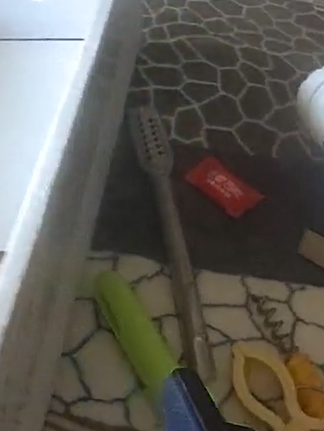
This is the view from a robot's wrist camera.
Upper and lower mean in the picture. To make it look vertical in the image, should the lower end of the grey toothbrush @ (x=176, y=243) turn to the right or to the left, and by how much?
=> turn it 12 degrees to the left
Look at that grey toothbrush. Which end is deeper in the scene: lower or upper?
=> the upper end
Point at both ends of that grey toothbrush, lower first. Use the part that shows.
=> (x=203, y=383) and (x=142, y=105)
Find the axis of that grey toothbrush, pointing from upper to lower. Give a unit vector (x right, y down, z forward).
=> x=0.17, y=0.76, z=-0.63
